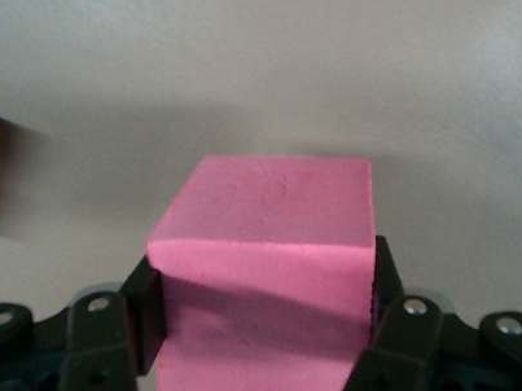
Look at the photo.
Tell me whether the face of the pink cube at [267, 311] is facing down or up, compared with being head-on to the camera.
Down.

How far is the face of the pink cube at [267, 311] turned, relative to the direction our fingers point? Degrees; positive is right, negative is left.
-4

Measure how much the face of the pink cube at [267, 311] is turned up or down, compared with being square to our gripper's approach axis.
Down by 8°.

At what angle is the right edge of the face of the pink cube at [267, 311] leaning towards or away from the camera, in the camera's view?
Towards by 9°.

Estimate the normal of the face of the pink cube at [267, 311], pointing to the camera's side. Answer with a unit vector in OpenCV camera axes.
x=-0.14, y=0.43, z=-0.89

